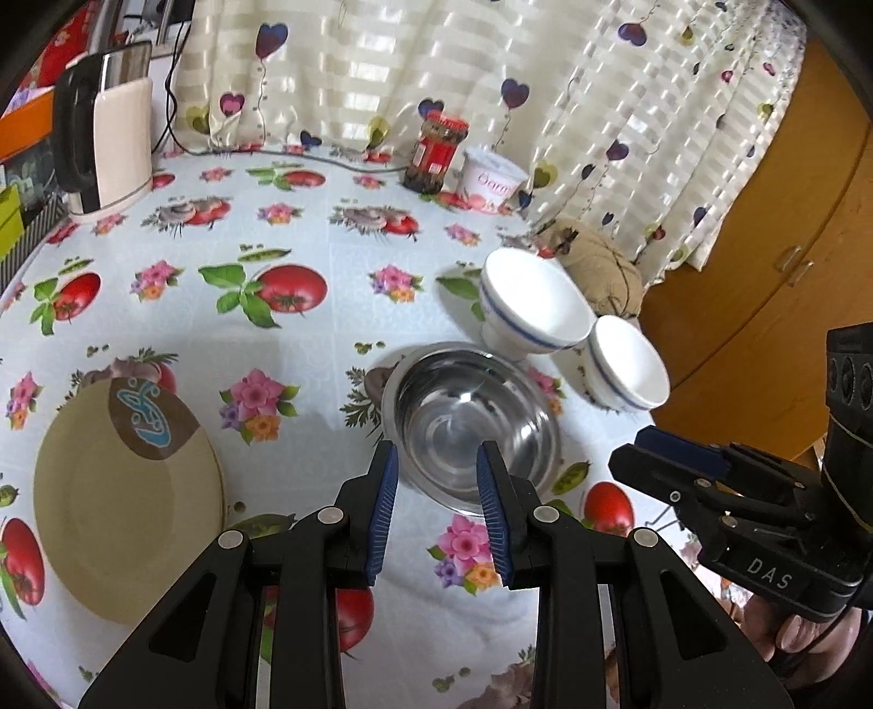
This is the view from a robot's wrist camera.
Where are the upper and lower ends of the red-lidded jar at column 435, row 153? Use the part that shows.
column 451, row 113 and column 419, row 193

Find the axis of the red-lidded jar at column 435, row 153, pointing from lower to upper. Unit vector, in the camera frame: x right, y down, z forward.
x=0.34, y=-0.59, z=-0.73

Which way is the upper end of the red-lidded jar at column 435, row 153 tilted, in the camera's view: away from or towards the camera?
towards the camera

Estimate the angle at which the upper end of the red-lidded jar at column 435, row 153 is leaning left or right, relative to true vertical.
0 deg

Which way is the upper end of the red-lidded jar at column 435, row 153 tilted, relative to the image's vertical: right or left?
right

